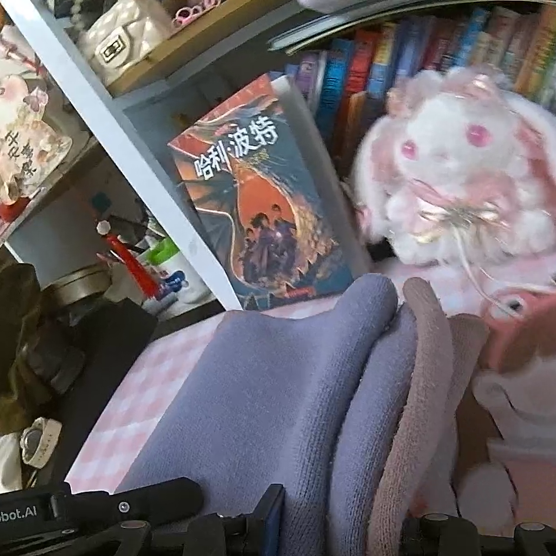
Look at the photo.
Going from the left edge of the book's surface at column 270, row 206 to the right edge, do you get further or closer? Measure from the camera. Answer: closer
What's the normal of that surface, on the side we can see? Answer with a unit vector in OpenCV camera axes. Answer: [-0.58, 0.39, -0.71]
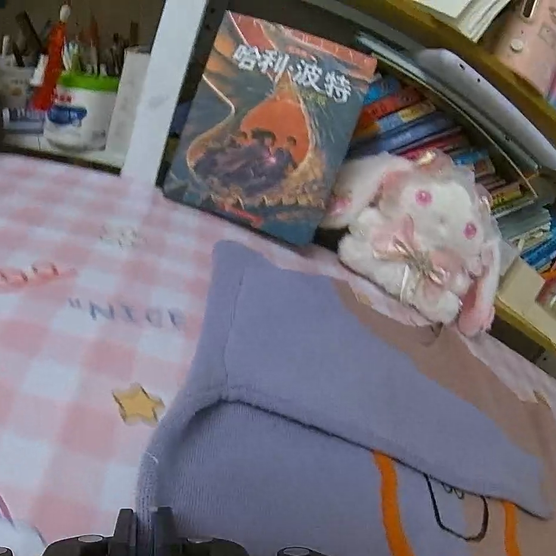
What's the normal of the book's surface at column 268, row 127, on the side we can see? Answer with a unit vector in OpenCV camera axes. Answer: [-0.06, 0.14, -0.99]
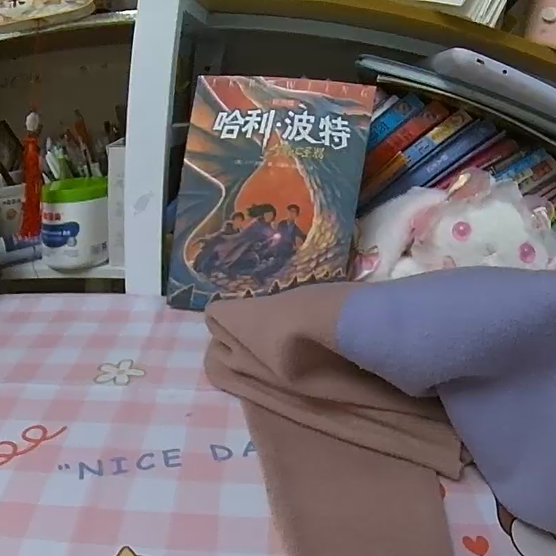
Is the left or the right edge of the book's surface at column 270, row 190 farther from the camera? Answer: left
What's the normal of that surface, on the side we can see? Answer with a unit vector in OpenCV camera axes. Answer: [-0.22, 0.04, -0.98]
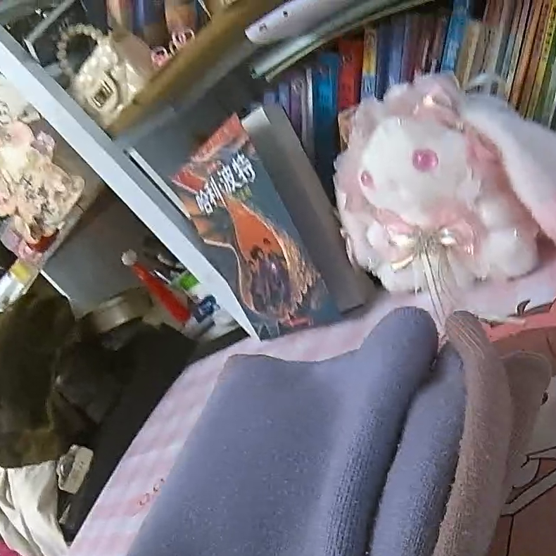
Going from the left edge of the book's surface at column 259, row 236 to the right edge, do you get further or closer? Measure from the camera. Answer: closer
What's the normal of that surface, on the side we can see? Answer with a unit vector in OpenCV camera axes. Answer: [-0.72, 0.43, -0.55]
